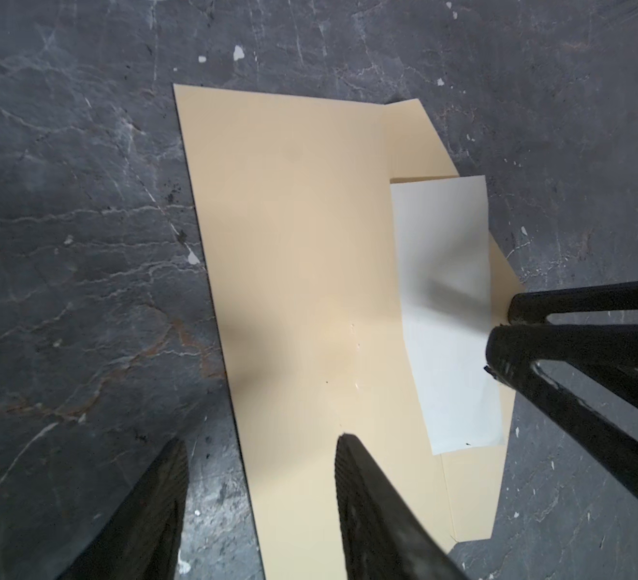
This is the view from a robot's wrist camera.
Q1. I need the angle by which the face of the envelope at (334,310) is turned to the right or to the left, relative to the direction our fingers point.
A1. to the right by 32°

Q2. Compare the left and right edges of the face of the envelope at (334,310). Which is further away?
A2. the right edge

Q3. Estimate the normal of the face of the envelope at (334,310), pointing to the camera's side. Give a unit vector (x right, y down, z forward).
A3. x=0.62, y=-0.03, z=-0.78

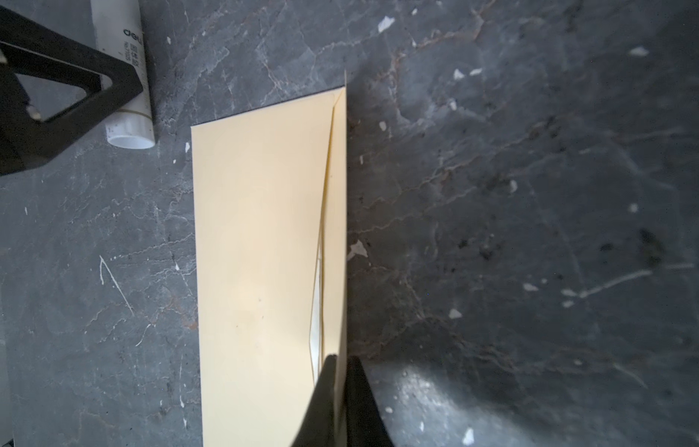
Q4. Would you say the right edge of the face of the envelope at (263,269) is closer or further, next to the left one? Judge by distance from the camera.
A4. closer

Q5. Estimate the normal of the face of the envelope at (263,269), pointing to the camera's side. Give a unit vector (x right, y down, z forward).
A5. x=-0.44, y=0.04, z=-0.90

